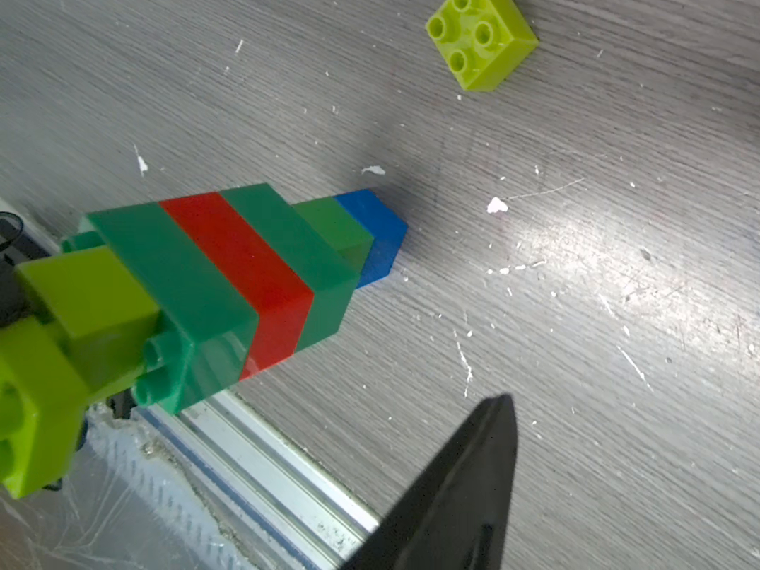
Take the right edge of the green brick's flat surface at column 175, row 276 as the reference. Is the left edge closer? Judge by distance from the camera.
Yes
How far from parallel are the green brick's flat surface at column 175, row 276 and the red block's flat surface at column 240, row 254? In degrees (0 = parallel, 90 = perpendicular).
1°
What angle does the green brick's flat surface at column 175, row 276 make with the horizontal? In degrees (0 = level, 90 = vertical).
90°
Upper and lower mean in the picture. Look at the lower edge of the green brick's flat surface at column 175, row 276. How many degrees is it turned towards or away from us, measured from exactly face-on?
Towards by 41°
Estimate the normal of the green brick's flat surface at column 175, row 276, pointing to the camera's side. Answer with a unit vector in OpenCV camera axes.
(0.31, -0.63, -0.71)
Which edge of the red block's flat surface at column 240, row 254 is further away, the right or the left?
Right
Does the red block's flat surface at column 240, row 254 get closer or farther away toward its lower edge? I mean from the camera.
Closer
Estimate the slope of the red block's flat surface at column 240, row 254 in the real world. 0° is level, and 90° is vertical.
89°
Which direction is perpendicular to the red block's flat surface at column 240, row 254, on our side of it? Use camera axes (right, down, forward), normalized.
(0.29, -0.63, -0.72)
